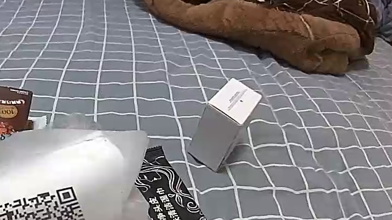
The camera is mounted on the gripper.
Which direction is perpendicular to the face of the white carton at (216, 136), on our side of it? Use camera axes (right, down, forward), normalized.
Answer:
x=-0.46, y=0.39, z=-0.80
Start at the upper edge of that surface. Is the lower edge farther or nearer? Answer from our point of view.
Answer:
Farther.
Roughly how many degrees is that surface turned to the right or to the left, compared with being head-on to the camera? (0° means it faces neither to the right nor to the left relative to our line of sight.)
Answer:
28 degrees to the left.
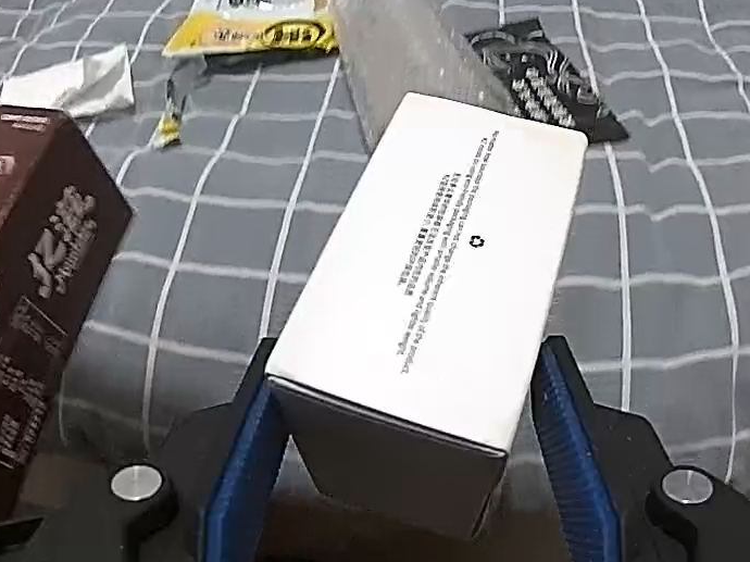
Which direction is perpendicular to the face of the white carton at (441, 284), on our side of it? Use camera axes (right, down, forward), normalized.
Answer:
x=-0.04, y=-0.54, z=-0.84
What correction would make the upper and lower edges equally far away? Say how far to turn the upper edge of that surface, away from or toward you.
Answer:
Turn it 32 degrees toward me.
